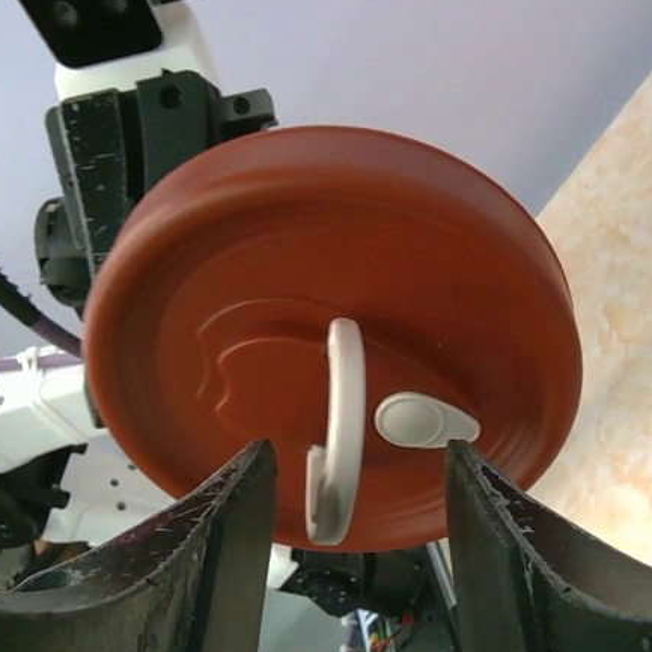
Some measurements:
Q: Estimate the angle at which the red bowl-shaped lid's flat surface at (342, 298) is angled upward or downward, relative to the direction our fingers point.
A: 14 deg up
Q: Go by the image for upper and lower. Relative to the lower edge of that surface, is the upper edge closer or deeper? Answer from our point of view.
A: closer
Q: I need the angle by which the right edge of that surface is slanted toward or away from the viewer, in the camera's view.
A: 6 deg toward
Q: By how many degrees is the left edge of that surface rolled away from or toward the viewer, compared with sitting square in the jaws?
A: 3 deg away
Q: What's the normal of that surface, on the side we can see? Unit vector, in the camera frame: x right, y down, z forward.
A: (-0.11, 0.54, -0.83)
